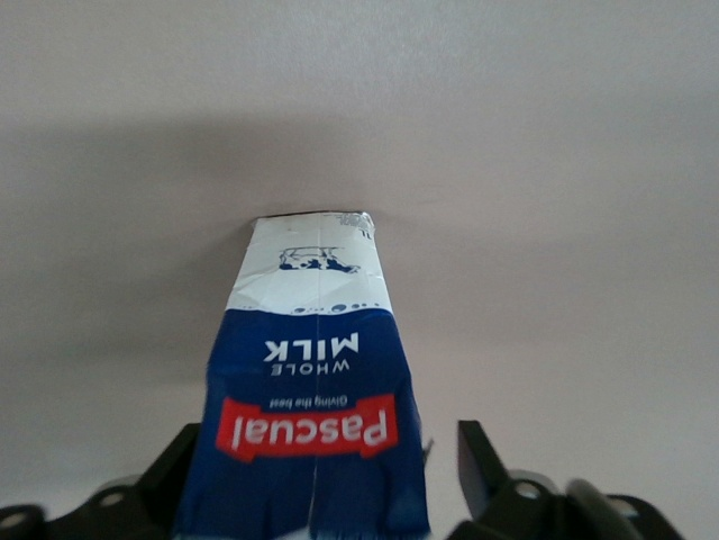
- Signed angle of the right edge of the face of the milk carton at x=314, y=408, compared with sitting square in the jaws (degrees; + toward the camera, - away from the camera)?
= -2
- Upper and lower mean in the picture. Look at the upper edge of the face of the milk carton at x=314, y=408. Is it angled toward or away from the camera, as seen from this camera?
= Away.
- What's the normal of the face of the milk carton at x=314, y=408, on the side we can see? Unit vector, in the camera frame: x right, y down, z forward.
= (0.02, -0.85, -0.53)
